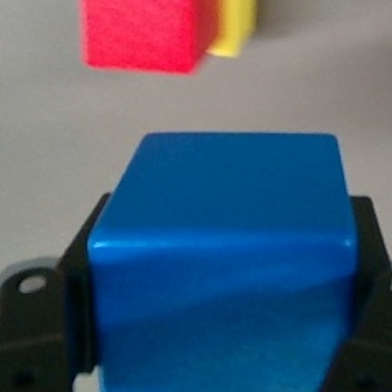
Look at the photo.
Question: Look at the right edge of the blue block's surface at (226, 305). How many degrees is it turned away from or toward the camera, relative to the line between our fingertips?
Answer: toward by 1 degree

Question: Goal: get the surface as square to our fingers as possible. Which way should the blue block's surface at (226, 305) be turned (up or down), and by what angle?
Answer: turn it up by 3 degrees

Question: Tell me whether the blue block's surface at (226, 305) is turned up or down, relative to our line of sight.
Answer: down

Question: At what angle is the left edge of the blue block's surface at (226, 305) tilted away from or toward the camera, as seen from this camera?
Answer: away by 5 degrees

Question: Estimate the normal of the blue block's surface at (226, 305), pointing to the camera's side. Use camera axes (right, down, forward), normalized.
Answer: x=-0.12, y=0.44, z=-0.89

